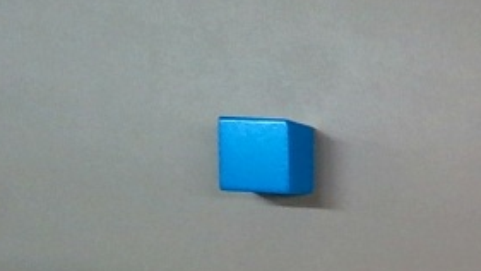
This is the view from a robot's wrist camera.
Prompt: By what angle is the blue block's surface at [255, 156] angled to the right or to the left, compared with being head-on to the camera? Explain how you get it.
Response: Normal (right, down, forward): (-0.37, -0.07, -0.93)
Result: Left by 20 degrees

